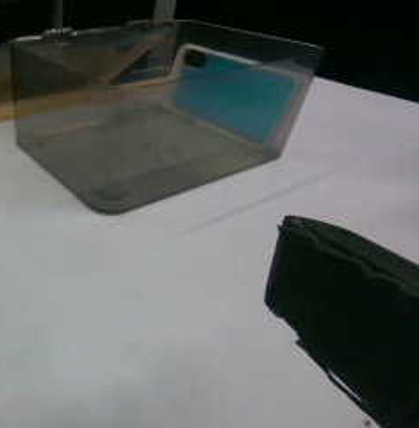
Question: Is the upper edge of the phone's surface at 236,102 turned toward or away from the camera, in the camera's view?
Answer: Toward

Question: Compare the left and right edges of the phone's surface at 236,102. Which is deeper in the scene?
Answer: Right

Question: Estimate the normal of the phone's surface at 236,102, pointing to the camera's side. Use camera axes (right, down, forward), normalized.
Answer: (0.73, 0.50, -0.46)

